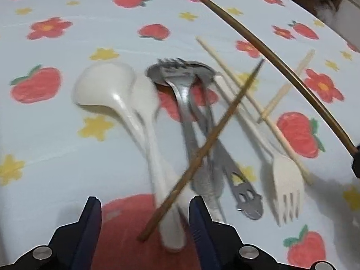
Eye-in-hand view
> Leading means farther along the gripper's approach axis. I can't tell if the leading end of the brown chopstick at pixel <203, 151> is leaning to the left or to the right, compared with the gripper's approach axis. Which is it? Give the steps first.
Ends: upper <262, 59>; lower <139, 240>
Axis, lower to upper (right, down, forward): (0.51, -0.64, 0.58)
Fingers: (-0.14, -0.25, 0.96)
Result: To the right
